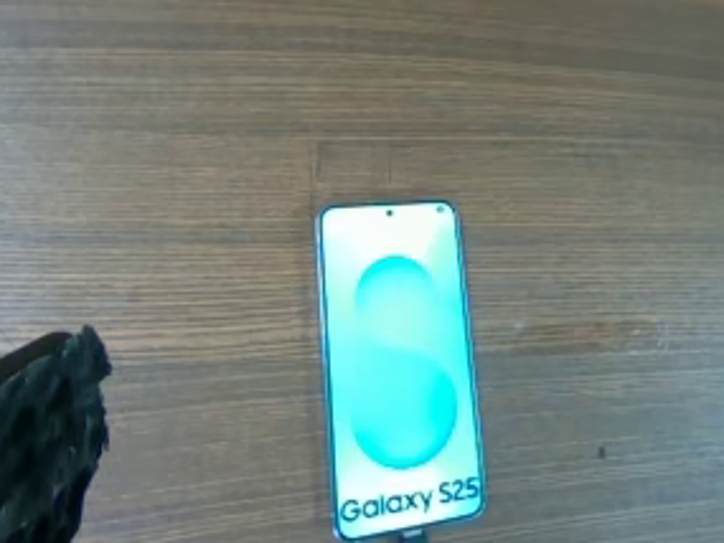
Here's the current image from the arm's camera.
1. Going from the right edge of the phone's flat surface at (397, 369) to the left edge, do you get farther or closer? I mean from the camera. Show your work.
Normal (right, down, forward): [0.21, -0.10, -0.97]
Result: Closer
